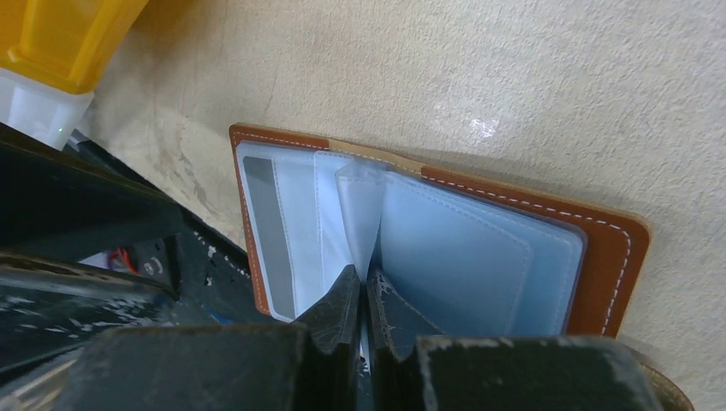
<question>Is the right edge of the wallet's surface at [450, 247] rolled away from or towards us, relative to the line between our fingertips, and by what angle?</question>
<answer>40 degrees towards</answer>
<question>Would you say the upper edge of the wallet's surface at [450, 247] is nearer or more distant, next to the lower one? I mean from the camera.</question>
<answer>Nearer</answer>
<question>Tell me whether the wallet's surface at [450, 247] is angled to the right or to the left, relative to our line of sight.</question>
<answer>Left</answer>
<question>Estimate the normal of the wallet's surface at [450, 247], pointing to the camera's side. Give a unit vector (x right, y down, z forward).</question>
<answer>[-0.66, 0.27, -0.70]</answer>
